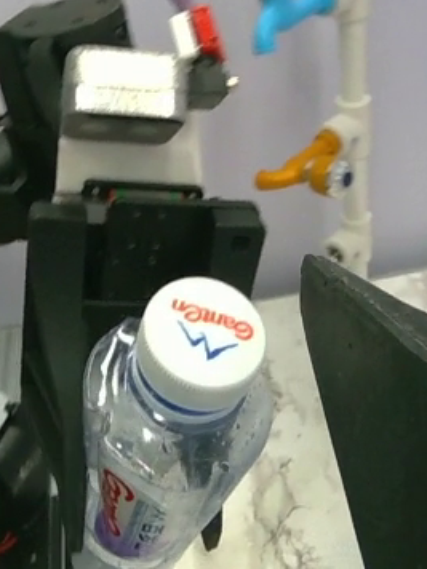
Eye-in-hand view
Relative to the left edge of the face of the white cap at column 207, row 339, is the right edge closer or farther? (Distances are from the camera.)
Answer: farther
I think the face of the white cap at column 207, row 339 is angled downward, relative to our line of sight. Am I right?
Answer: no
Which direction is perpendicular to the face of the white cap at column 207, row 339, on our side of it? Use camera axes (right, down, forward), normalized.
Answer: x=0.19, y=-0.58, z=-0.79
